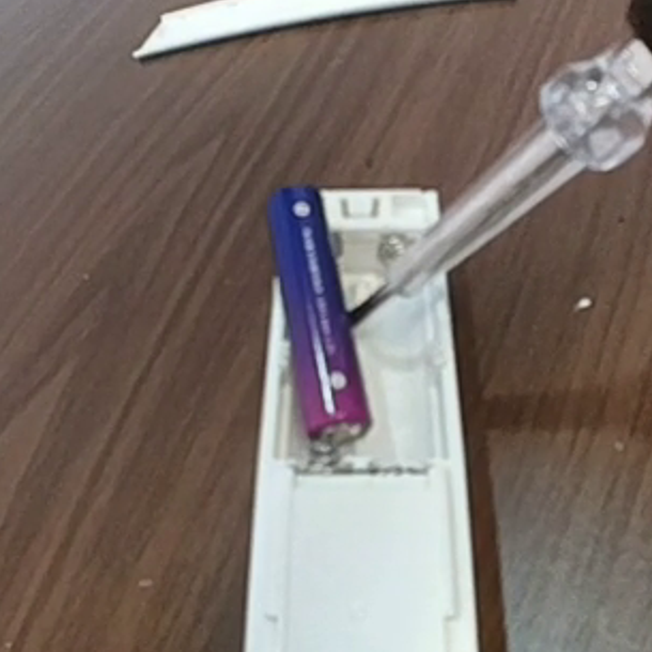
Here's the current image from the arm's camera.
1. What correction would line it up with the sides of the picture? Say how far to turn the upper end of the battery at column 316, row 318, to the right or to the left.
turn it 12 degrees right
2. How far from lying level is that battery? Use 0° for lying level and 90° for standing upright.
8 degrees
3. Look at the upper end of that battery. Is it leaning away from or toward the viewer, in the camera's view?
away
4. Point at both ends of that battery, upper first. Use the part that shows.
column 290, row 187 and column 343, row 449
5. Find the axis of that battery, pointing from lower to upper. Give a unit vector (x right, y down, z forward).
(-0.18, -0.82, 0.54)
